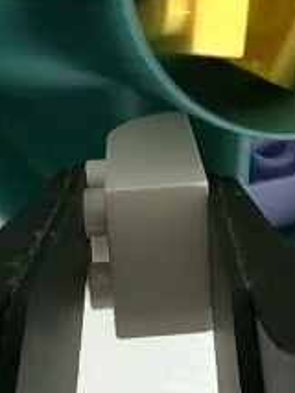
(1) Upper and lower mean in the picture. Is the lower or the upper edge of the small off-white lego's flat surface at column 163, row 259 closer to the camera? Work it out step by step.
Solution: Normal (right, down, forward): (0.08, 0.44, -0.89)
Result: The upper edge
